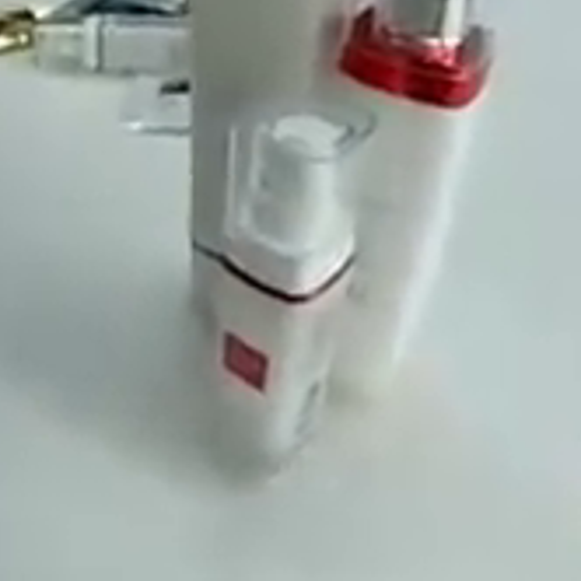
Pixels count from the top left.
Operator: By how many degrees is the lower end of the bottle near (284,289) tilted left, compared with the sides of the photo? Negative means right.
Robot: 7
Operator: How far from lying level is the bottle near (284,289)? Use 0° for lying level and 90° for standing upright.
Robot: 83 degrees
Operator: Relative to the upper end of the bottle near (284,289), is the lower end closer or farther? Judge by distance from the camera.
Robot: farther
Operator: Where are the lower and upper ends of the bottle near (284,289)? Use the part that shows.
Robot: (259,466) and (303,110)
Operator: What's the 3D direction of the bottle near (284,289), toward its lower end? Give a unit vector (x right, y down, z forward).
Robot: [-0.10, 0.79, 0.61]
